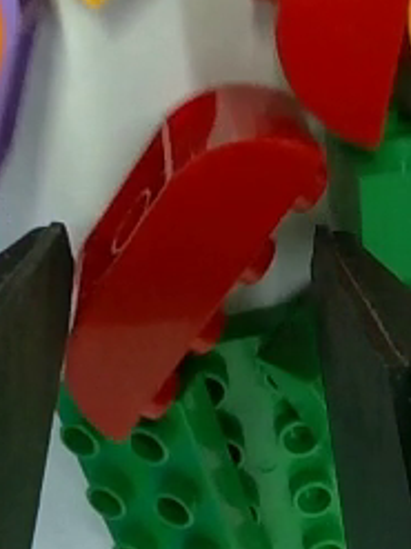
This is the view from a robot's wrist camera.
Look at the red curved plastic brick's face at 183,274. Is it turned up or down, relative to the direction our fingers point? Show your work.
Normal (right, down, forward): (0.00, 0.53, -0.85)
Fingers: (0.01, -0.85, 0.52)
Result: up
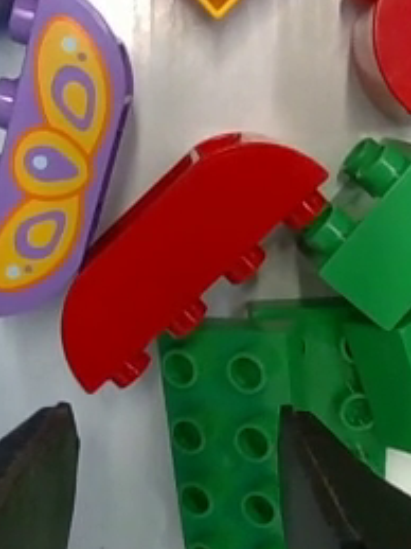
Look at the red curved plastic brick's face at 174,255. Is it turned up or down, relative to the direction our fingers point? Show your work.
Normal (right, down, forward): (0.04, 0.24, -0.97)
Fingers: (0.00, -0.72, 0.69)
Result: up
